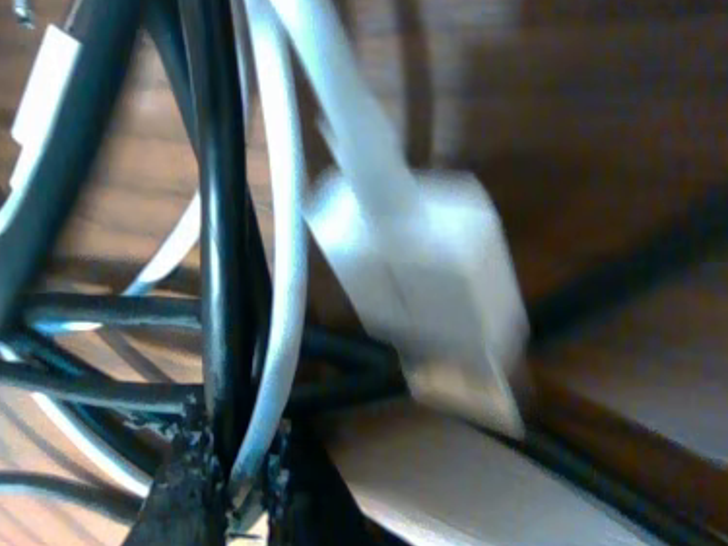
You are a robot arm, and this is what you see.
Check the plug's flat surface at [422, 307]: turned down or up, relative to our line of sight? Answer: Down.
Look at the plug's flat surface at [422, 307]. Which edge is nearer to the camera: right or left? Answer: Right.
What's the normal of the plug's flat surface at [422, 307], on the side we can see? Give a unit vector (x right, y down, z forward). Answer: (-0.51, 0.53, -0.68)
